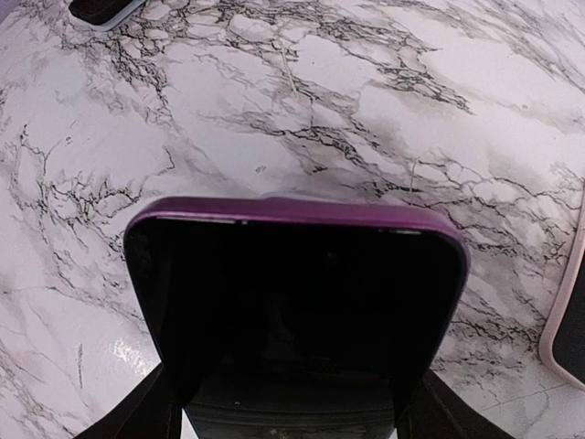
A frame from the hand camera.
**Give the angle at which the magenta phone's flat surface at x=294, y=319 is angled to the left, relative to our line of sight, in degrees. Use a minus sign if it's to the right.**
4

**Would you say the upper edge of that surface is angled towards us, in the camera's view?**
yep

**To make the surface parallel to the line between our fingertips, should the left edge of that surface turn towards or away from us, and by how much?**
turn it towards us by 5 deg

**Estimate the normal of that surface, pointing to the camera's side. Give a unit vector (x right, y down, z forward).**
[-0.06, 0.40, -0.91]

